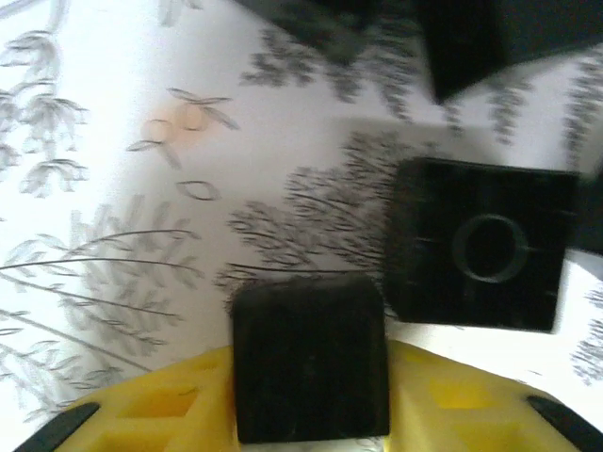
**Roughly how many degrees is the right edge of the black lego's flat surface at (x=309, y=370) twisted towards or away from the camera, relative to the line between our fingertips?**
0 degrees

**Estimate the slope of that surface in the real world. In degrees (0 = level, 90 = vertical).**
11 degrees

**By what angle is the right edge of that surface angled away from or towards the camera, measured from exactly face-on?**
0 degrees

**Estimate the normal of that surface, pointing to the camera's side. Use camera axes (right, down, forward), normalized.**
[-0.03, -0.07, -1.00]

